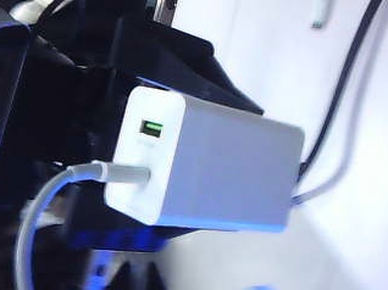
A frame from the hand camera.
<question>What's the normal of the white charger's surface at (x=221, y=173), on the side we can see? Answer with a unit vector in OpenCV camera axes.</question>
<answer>(0.64, 0.21, -0.74)</answer>
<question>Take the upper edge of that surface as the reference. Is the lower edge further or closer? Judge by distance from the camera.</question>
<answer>Further.</answer>
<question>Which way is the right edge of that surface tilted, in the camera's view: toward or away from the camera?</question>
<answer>Away.</answer>
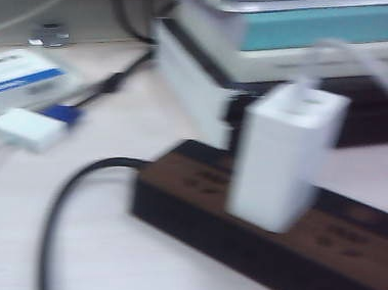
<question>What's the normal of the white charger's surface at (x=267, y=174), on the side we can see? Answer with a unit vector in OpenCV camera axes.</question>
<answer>(-0.56, 0.38, -0.74)</answer>
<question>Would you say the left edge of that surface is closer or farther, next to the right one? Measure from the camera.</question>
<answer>Farther.</answer>
